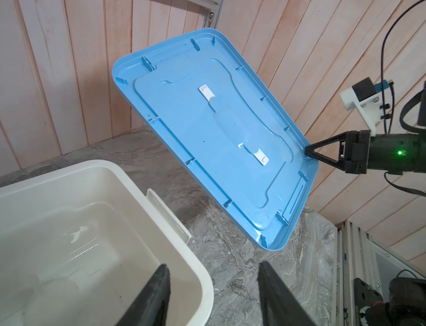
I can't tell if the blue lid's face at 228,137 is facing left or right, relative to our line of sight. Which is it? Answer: Right.
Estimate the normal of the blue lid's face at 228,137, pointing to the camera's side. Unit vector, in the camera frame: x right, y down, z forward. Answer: x=0.45, y=-0.39, z=-0.81
